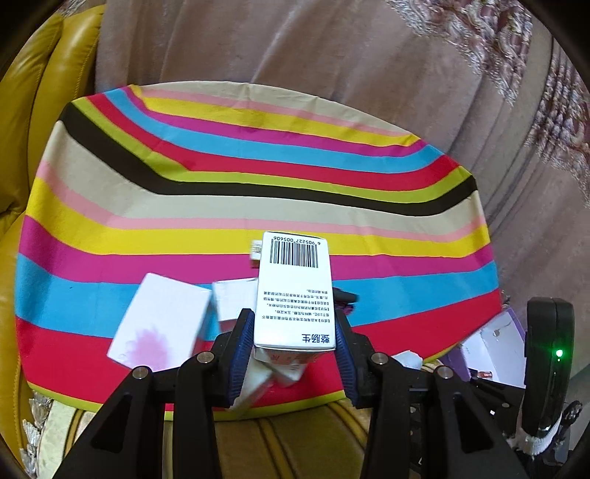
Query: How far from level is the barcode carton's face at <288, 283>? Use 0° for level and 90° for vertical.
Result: 11°
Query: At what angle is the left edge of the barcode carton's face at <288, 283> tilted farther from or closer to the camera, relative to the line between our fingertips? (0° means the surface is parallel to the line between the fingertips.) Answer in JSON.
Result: {"direction": "closer", "degrees": 8}
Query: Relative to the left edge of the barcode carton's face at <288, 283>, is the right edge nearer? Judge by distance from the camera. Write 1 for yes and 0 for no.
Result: 0
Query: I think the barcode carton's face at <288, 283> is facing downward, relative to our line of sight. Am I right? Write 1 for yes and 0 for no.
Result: 0
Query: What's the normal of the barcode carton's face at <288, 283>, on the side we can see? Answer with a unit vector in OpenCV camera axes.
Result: [0.16, -0.62, -0.77]
